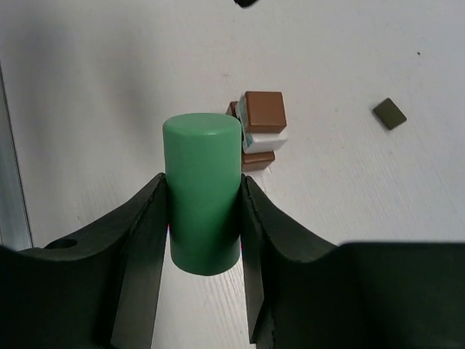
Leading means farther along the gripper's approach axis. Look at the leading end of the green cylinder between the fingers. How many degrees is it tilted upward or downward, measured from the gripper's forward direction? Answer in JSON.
{"direction": "up", "degrees": 59}
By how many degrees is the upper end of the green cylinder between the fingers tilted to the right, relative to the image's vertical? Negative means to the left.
-2
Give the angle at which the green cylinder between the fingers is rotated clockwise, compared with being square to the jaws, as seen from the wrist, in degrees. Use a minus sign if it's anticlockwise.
-2
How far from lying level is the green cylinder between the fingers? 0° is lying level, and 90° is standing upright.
39 degrees
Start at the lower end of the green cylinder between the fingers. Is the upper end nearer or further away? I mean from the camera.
nearer
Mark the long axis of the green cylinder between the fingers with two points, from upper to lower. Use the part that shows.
(200, 113) and (206, 275)
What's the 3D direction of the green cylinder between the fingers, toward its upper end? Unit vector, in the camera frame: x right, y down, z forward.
(0.00, -0.91, -0.41)
